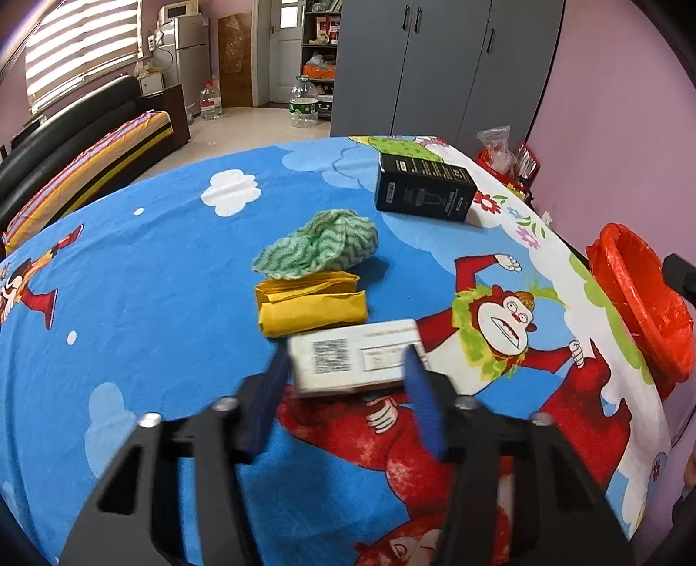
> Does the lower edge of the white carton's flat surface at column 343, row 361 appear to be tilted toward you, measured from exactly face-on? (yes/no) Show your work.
Normal (right, down, forward): [0.07, -0.53, -0.85]
Result: Yes
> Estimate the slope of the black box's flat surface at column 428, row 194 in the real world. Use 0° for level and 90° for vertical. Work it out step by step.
Normal (right, down, forward): [-0.06, 0.74, -0.67]
Up: [0.08, -0.62, -0.78]
Result: 87 degrees
